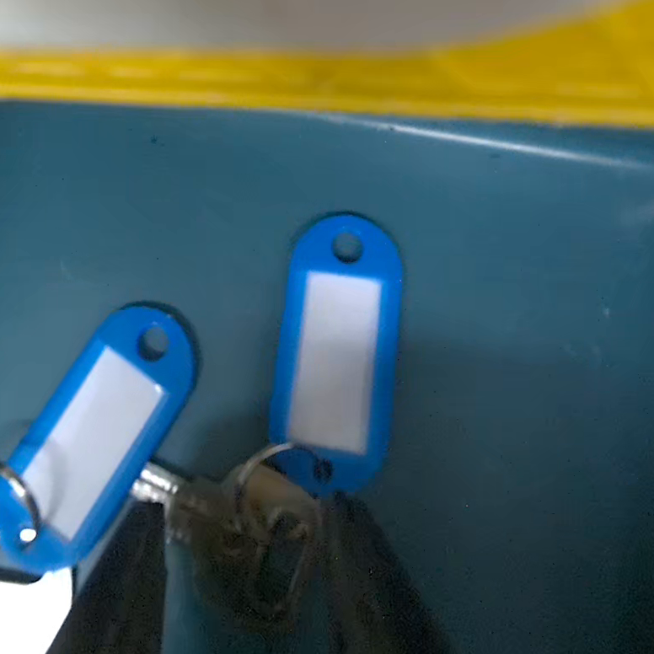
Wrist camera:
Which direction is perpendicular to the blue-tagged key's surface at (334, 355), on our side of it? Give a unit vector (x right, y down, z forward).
(0.08, -0.08, -0.99)
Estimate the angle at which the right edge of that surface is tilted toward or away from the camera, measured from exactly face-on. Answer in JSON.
{"direction": "away", "degrees": 5}
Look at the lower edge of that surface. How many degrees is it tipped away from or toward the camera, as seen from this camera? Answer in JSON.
{"direction": "toward", "degrees": 2}
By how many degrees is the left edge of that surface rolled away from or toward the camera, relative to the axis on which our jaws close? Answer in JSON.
{"direction": "away", "degrees": 4}
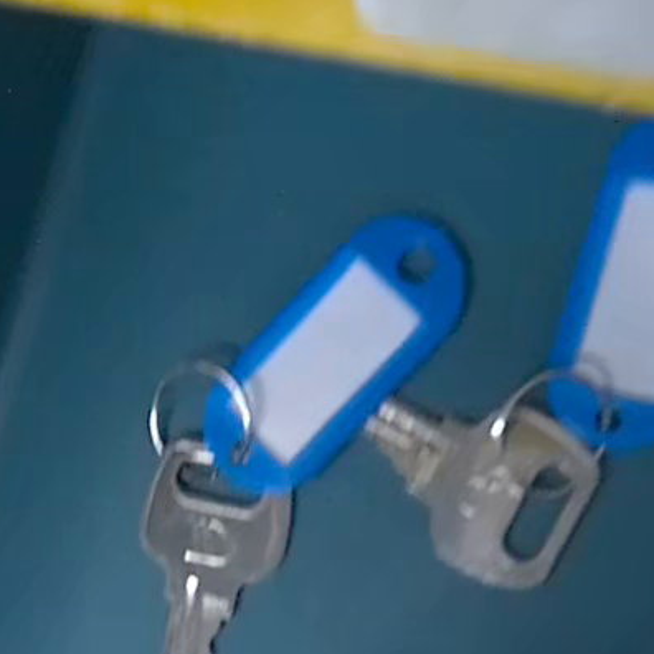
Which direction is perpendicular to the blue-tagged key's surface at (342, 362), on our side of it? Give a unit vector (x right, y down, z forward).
(-0.14, -0.18, -0.97)
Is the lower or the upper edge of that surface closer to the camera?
lower
